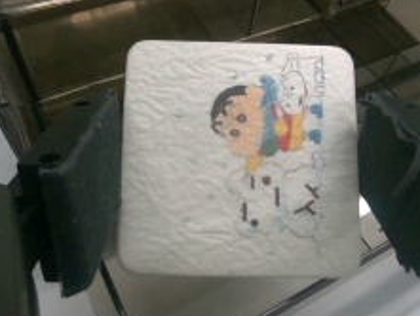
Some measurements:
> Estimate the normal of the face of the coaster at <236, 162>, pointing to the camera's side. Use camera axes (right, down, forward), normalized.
(-0.03, -0.26, -0.97)
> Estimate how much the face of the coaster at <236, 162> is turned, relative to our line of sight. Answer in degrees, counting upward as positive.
14
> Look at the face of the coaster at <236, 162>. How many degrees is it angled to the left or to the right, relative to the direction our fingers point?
1 deg to the left
